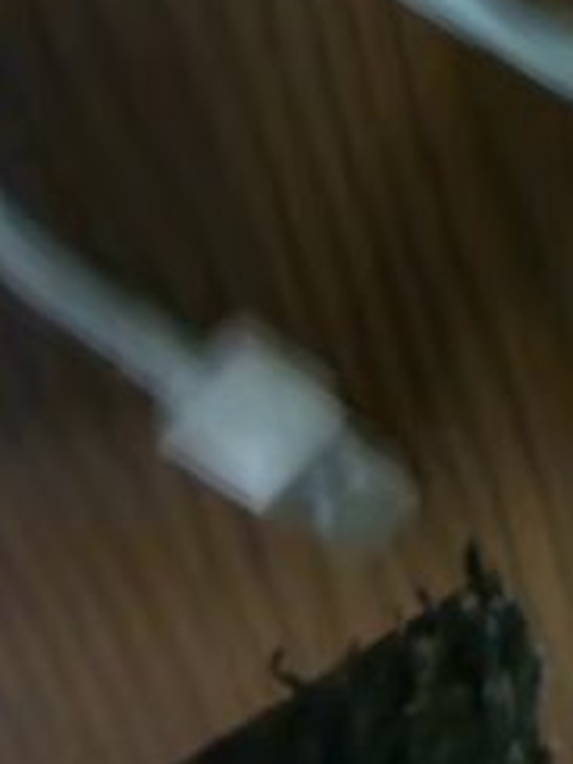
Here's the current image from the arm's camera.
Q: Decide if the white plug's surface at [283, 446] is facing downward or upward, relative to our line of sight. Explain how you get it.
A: Normal (right, down, forward): x=-0.39, y=0.44, z=-0.81
Result: downward
